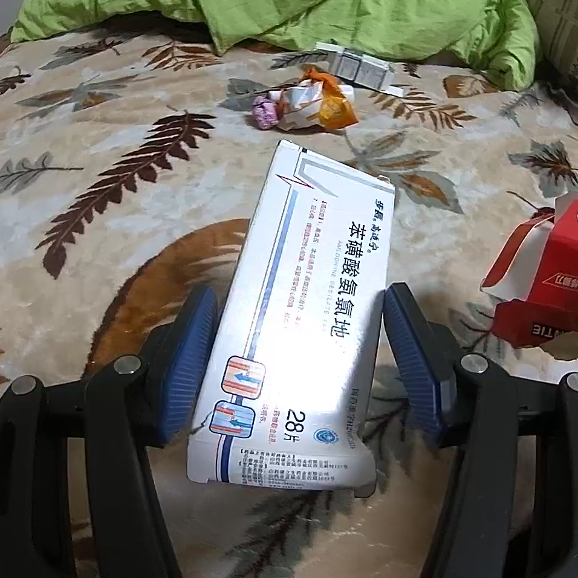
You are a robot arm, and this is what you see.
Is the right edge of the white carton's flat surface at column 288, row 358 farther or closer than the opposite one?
Farther
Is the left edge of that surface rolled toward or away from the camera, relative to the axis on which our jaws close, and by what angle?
Toward the camera by 15°
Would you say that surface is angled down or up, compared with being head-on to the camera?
Up
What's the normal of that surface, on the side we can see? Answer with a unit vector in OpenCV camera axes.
[0.25, -0.33, -0.91]
